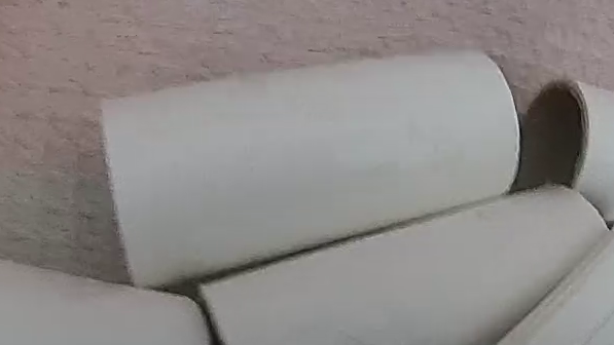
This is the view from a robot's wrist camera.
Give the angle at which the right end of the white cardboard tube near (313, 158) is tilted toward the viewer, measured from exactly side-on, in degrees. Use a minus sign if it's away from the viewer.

-17

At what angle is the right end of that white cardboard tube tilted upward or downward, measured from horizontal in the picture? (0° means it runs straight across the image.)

upward by 11°

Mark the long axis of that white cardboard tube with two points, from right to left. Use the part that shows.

(517, 122) and (113, 201)

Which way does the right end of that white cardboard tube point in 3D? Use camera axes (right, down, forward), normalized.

(0.95, -0.19, 0.25)

